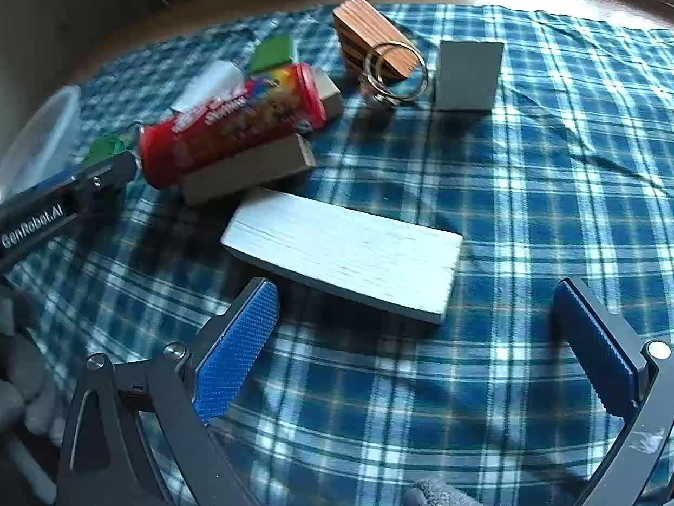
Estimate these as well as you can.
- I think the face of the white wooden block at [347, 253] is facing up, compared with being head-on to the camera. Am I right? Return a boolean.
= true
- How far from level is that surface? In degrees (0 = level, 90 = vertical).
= 1°
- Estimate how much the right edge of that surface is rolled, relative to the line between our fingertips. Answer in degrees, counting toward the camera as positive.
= 3
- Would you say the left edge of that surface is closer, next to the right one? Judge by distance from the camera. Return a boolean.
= false
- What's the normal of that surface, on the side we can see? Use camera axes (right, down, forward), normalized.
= x=-0.25, y=-0.40, z=-0.88
